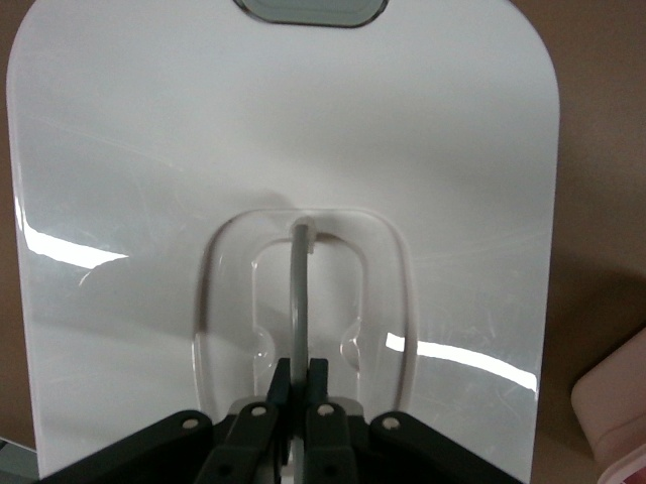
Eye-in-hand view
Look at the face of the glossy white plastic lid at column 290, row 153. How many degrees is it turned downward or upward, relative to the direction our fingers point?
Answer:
downward by 3 deg
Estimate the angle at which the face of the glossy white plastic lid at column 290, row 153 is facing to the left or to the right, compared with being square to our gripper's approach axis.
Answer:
to the right by 3 deg
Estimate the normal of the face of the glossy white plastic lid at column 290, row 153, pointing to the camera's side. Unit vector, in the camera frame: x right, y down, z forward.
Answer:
x=0.04, y=0.13, z=-0.99
